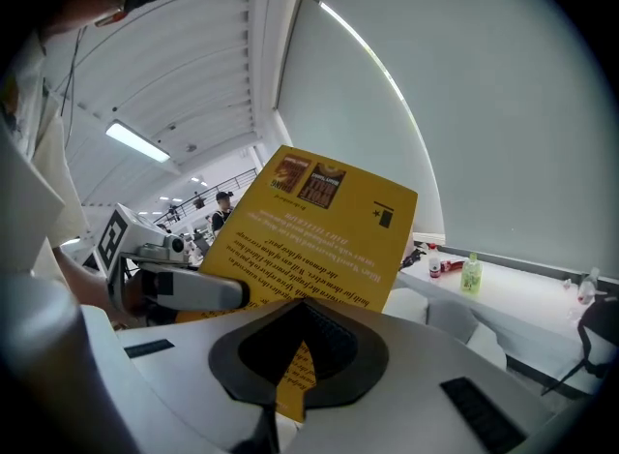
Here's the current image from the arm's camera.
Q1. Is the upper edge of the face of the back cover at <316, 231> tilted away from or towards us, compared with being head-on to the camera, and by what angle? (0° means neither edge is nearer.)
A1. 14 degrees away from us

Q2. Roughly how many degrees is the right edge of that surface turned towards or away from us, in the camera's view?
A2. 2 degrees towards us

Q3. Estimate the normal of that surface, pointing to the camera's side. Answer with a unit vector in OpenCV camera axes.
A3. (-0.09, -0.27, -0.96)

